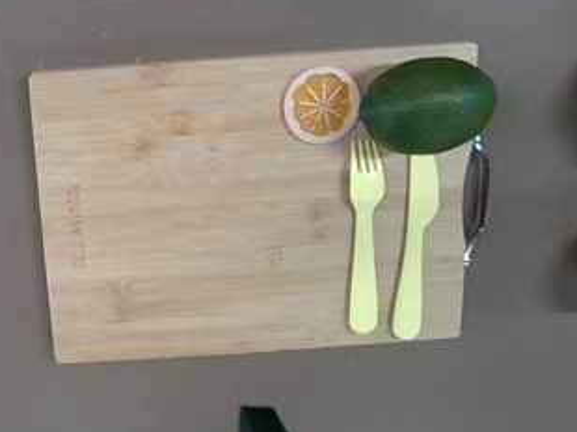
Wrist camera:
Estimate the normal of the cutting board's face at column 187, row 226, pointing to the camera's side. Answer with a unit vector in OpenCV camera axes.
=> [0.25, 0.32, -0.91]
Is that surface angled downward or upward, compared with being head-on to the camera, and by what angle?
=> Down by 20°
